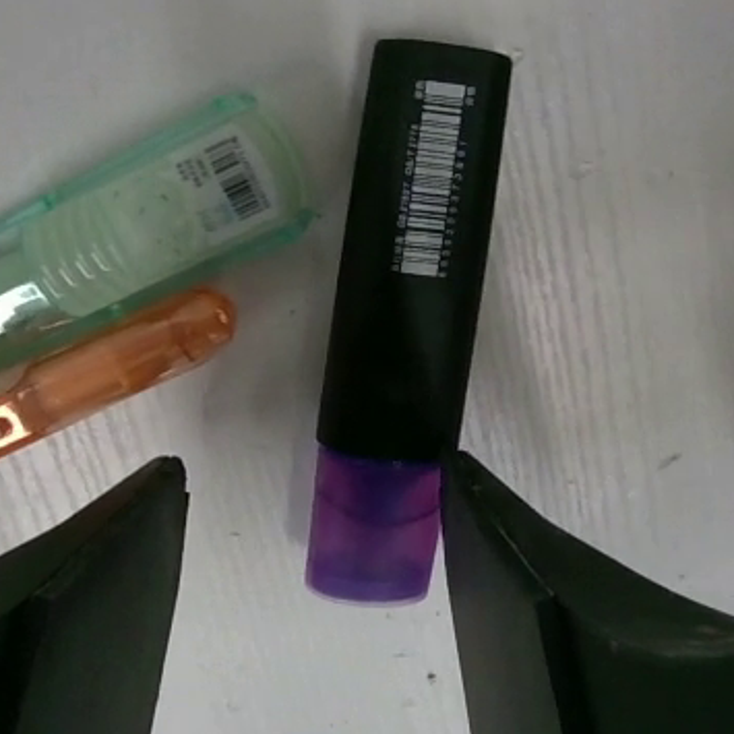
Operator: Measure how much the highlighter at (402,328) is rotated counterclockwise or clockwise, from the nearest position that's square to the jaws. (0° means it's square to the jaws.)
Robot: 9° clockwise
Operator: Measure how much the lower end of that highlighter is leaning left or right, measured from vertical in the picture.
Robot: 8° left
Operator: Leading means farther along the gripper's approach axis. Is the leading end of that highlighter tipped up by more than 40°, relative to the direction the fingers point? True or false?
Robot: true
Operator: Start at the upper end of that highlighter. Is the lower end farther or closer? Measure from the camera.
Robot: farther
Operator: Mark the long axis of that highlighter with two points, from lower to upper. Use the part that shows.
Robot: (363,603) and (441,43)
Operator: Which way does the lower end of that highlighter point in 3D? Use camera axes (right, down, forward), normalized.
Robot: (-0.12, 0.95, 0.27)
